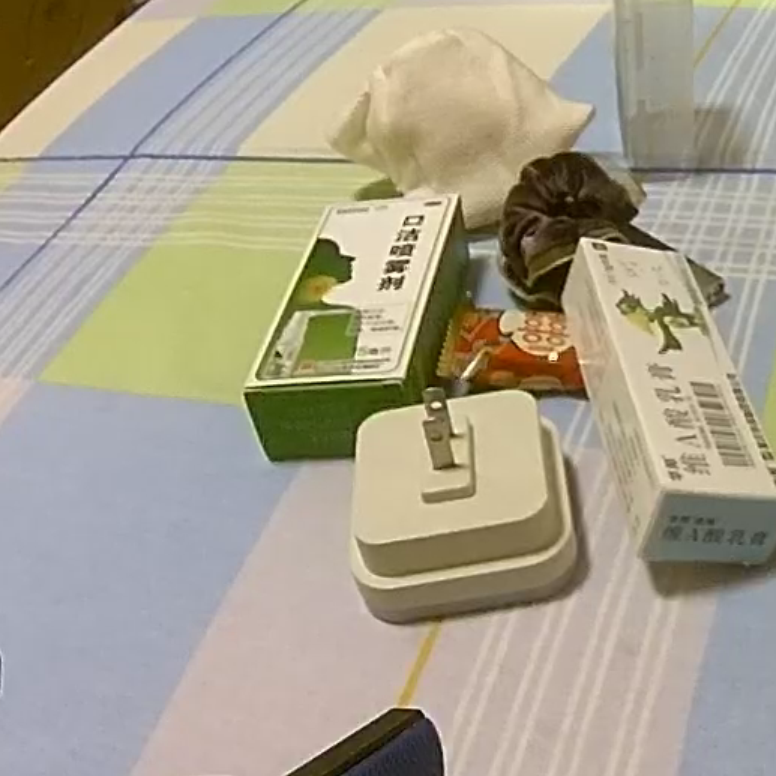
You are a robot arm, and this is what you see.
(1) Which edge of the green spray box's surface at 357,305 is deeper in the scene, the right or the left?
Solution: the left edge
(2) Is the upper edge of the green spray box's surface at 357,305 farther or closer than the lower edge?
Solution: farther
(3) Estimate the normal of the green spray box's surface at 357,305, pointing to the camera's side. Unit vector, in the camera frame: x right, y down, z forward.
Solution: x=-0.22, y=-0.77, z=-0.60
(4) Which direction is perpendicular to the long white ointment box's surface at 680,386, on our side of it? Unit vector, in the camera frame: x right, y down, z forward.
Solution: x=0.15, y=-0.79, z=-0.60
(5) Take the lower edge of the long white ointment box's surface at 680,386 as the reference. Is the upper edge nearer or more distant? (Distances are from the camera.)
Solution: more distant
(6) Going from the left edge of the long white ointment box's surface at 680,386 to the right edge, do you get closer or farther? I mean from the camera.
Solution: farther
